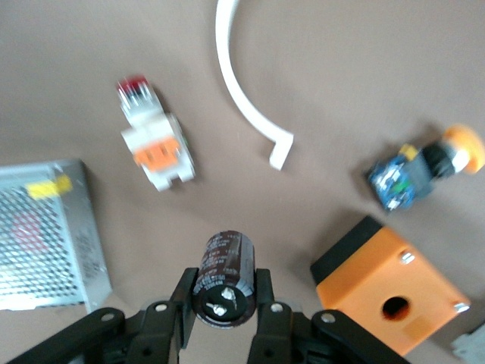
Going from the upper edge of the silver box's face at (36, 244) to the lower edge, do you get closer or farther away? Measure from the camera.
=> farther away
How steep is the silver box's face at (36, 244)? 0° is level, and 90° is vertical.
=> 3°
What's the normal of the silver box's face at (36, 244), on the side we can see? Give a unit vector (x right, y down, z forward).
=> [-0.07, 0.26, -0.96]
